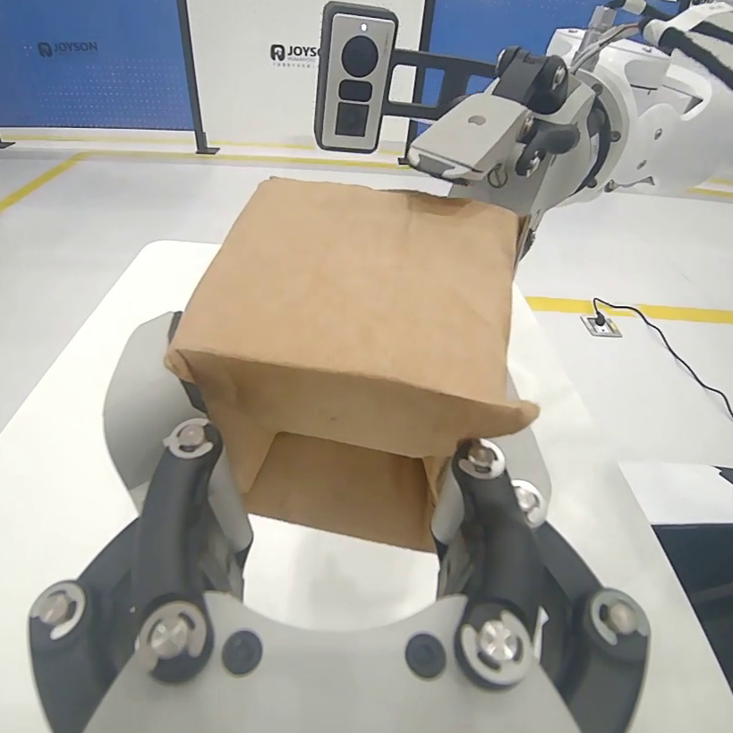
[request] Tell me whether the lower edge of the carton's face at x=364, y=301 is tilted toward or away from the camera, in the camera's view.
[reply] toward
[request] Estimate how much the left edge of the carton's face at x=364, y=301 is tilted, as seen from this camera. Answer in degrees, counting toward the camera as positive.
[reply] 6
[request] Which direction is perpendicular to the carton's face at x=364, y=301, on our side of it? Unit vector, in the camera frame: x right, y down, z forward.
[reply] [0.08, -0.52, -0.85]
